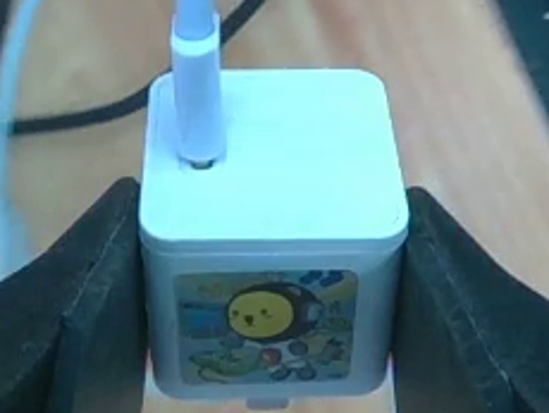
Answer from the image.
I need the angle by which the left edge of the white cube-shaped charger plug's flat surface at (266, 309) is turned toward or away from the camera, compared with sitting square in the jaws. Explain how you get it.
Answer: Normal (right, down, forward): (0.01, 0.68, -0.73)
Line between the fingertips: (1.00, 0.02, -0.01)
Result: 2 degrees toward
